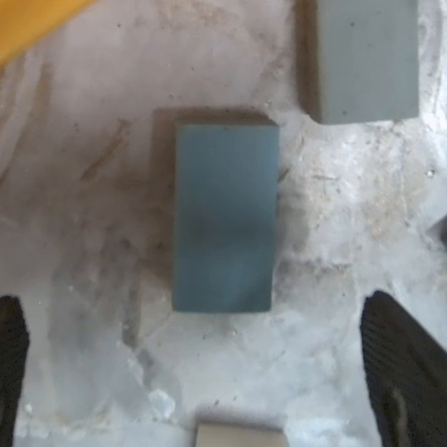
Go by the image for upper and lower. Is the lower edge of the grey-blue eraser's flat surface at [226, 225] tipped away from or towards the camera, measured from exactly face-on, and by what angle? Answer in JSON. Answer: {"direction": "away", "degrees": 25}
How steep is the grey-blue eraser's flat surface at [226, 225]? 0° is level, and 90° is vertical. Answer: 2°.
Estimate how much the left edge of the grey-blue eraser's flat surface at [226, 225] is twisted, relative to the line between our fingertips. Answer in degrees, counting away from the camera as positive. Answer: -3
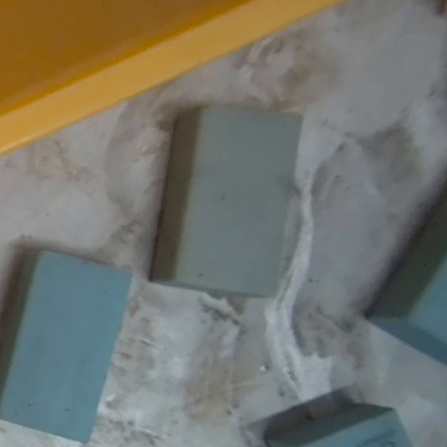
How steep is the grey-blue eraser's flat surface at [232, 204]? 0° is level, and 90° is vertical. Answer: 2°.
